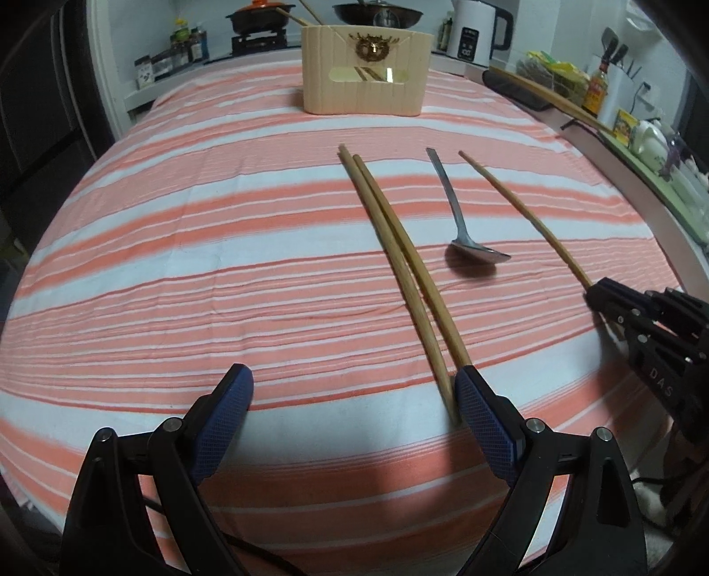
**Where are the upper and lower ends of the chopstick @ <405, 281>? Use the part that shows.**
<341, 144> and <458, 422>

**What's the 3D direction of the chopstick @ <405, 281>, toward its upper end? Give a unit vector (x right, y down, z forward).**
[-0.23, -0.80, 0.55]

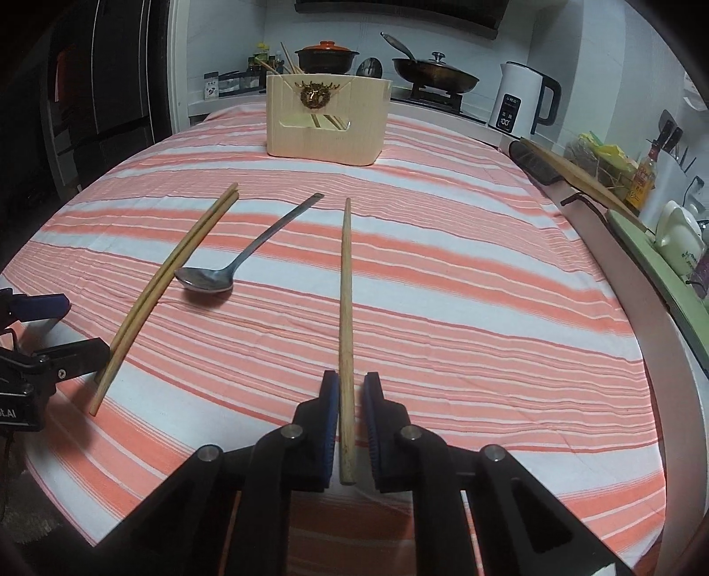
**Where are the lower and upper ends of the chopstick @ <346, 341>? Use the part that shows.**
<347, 484> and <346, 197>

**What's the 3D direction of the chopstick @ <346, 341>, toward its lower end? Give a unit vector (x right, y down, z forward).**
[0.02, 0.70, -0.72]

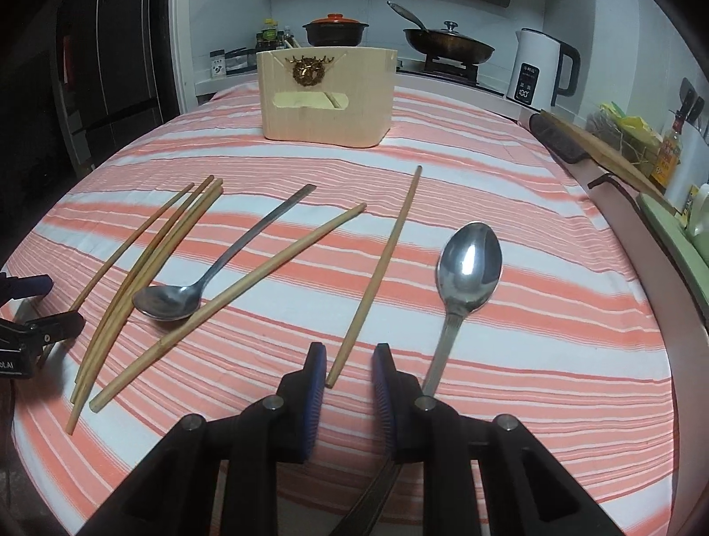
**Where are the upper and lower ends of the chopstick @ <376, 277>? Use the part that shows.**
<422, 166> and <328, 387>

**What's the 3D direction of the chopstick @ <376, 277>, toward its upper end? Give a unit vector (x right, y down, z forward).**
[0.35, -0.67, 0.66]

